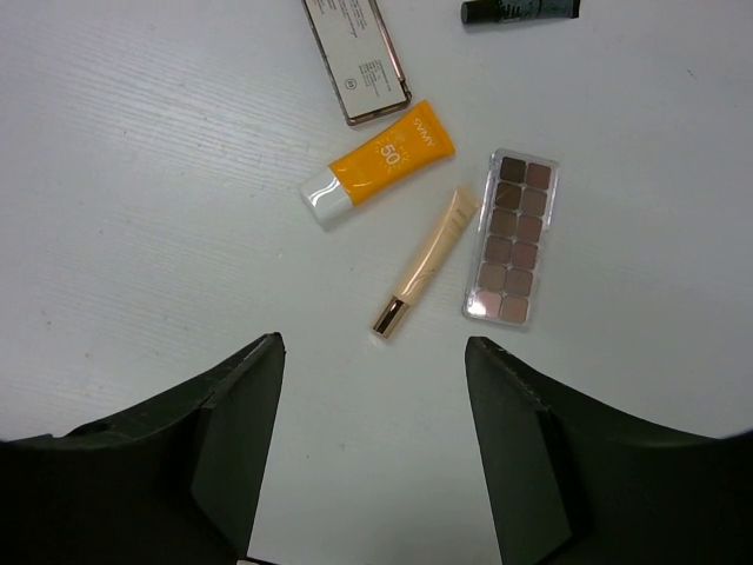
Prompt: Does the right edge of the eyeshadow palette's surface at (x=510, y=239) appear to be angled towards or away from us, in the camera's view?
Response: away from us

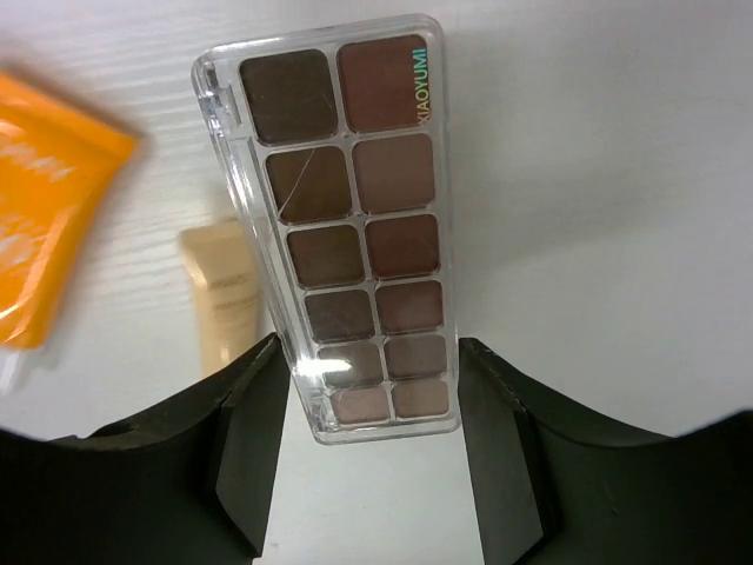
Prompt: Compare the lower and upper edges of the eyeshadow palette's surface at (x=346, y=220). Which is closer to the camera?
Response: the upper edge

